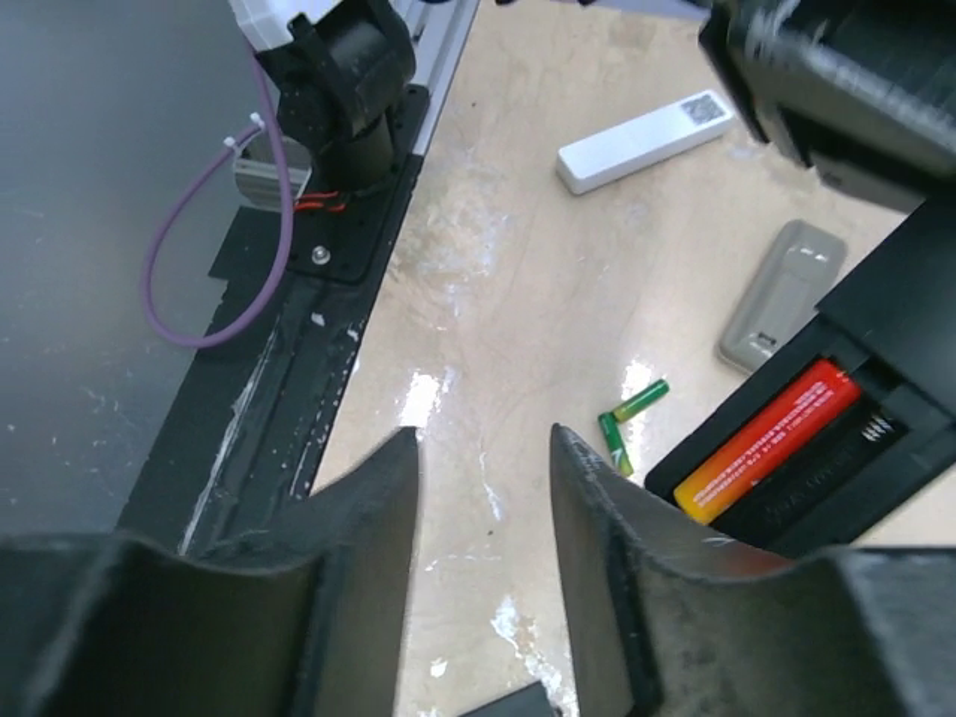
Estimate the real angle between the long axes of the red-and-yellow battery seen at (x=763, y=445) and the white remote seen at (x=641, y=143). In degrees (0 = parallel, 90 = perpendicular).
34°

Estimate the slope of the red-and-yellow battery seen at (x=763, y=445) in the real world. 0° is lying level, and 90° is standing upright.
31°

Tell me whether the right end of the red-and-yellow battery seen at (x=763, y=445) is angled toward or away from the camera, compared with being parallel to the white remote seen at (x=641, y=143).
toward

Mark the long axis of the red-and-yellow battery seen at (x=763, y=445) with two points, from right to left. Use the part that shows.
(x=844, y=372) and (x=686, y=512)

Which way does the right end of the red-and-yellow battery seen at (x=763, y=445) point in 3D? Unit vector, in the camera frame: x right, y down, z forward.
x=0.65, y=-0.71, z=-0.27

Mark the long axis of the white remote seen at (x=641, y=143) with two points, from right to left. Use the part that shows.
(x=732, y=106) and (x=559, y=176)

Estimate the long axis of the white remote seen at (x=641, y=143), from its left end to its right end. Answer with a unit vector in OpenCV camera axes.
x=0.90, y=-0.41, z=0.16

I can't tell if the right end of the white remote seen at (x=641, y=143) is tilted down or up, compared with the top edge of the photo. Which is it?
up

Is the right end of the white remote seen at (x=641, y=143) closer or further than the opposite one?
further

